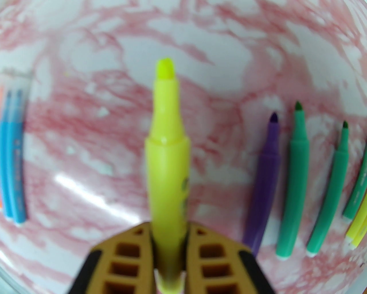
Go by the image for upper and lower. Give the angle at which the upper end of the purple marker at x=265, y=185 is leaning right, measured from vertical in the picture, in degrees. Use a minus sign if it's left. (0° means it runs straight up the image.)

11

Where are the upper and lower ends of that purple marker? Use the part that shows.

x=273, y=112 and x=246, y=255

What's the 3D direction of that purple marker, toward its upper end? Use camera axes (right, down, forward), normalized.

(0.11, -0.99, -0.05)

